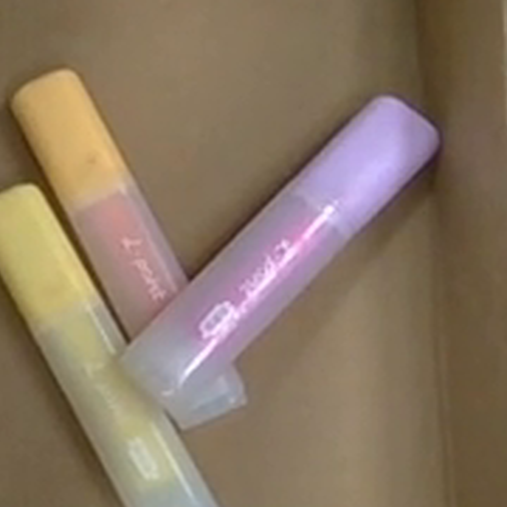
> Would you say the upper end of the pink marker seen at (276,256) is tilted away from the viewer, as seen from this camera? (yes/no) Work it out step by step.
Ends: upper (415,111); lower (145,391)
Axis, lower to upper (right, down, forward): [0.65, -0.72, 0.26]
Result: yes
